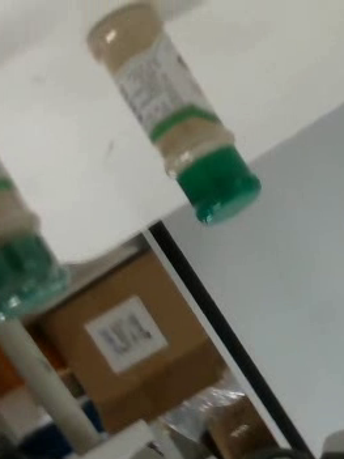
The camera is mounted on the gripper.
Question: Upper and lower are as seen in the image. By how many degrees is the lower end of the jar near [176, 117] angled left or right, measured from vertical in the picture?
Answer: 32° right.

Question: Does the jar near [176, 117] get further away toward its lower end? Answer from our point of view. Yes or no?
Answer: No.

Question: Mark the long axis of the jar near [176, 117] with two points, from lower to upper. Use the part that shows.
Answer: [236, 213] and [109, 12]

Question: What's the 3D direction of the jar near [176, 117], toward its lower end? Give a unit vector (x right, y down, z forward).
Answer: [0.50, 0.84, -0.19]

